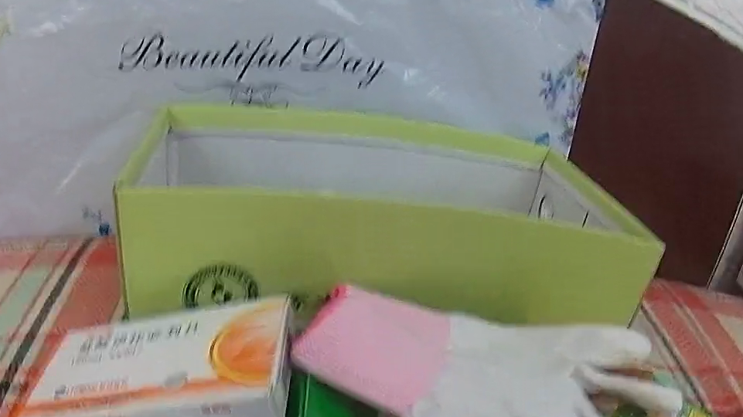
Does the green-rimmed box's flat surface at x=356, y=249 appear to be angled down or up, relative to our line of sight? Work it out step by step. Normal (right, down, forward): (0.16, 0.41, -0.90)
Result: down
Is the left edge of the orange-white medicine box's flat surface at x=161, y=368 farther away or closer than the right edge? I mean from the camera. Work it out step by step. Normal (right, down, forward): (-0.13, -0.91, -0.39)
Result: farther away
